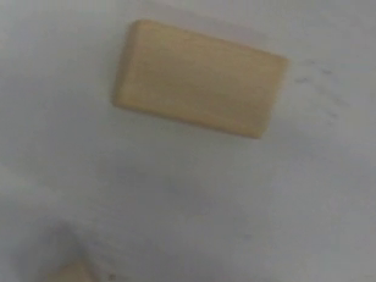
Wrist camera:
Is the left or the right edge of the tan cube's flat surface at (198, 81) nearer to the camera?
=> the left edge
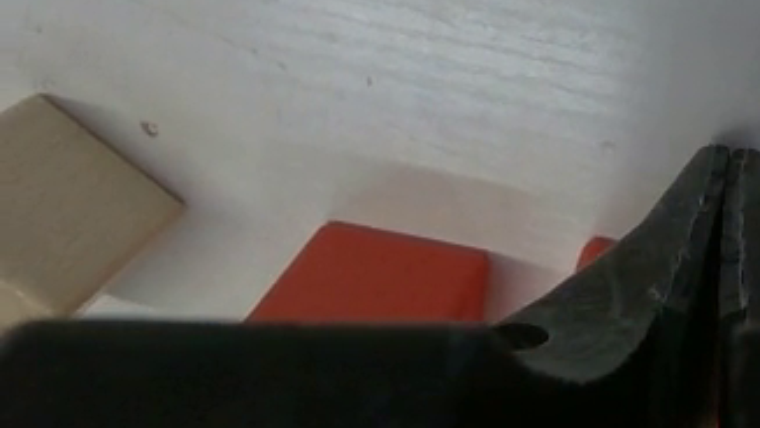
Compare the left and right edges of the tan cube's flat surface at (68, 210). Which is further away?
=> the right edge
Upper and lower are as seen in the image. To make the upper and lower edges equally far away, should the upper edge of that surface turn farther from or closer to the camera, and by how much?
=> turn it 32° closer to the camera
